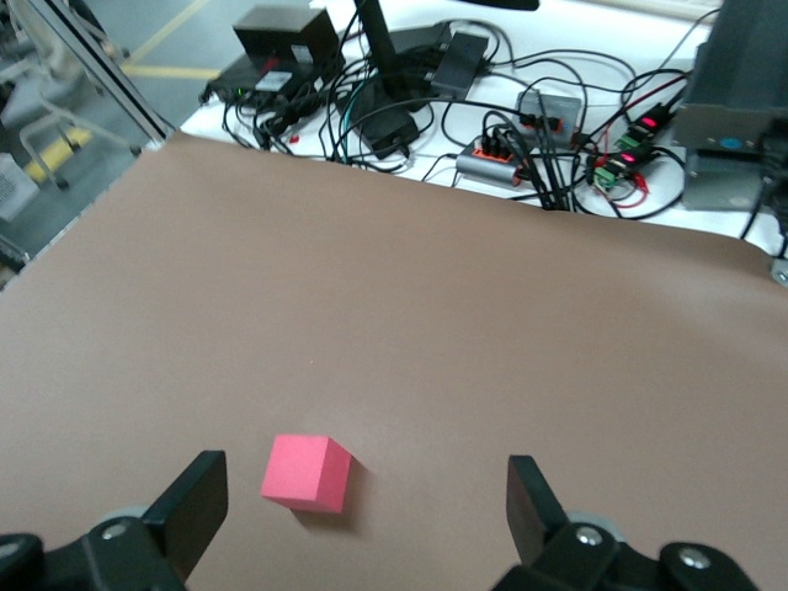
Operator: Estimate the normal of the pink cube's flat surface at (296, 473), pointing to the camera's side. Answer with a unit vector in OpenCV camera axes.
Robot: [-0.31, -0.56, -0.77]
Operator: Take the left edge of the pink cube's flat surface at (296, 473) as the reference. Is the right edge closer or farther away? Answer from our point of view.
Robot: closer
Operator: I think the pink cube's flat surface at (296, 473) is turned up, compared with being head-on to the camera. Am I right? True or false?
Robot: true
